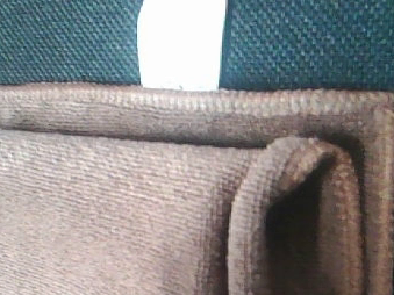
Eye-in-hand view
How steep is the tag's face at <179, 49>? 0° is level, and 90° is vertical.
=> 3 deg
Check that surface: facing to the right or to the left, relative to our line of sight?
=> to the left
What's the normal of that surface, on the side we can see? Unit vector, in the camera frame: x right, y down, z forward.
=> [-0.49, 0.00, -0.87]
